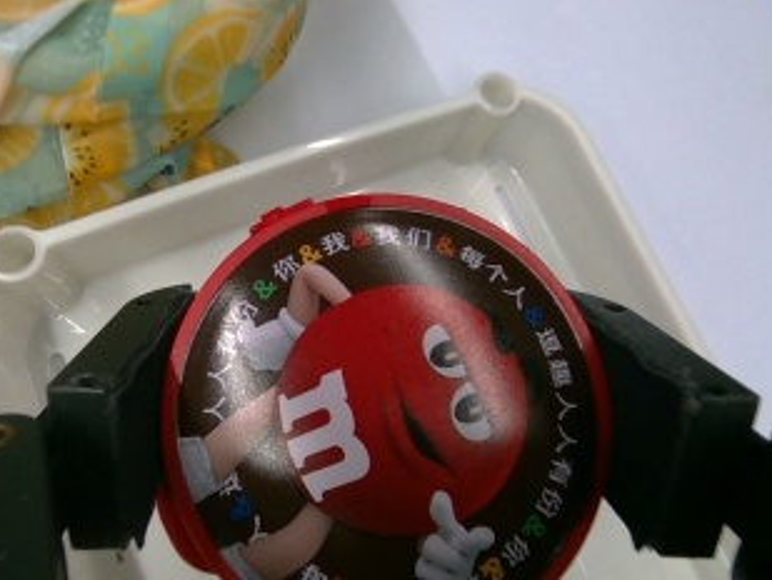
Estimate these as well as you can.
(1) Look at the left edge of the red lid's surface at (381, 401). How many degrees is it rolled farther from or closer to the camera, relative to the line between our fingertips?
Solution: 1 degree closer
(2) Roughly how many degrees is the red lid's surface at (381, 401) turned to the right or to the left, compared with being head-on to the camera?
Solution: 8 degrees right
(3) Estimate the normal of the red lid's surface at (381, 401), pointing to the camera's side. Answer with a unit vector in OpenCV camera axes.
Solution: x=0.15, y=-0.09, z=-0.99
